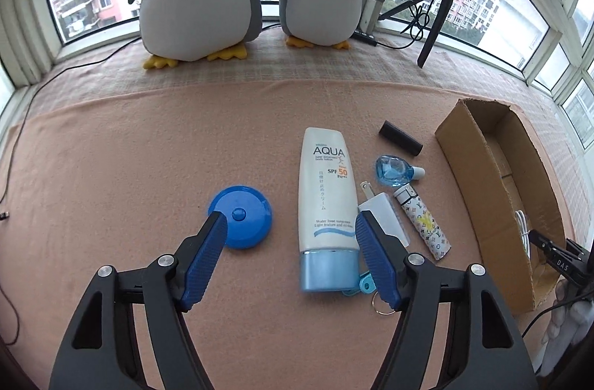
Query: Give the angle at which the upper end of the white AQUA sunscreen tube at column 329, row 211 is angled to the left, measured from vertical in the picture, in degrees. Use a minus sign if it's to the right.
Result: 2
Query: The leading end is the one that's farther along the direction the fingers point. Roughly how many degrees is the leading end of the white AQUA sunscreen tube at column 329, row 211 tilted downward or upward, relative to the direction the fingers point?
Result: 40° up
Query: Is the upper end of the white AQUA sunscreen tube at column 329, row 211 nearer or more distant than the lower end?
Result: more distant
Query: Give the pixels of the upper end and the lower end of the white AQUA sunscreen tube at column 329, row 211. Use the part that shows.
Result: column 324, row 126 and column 330, row 295
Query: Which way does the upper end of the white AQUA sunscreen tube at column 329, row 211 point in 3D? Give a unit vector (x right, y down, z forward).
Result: x=0.03, y=-0.91, z=0.42
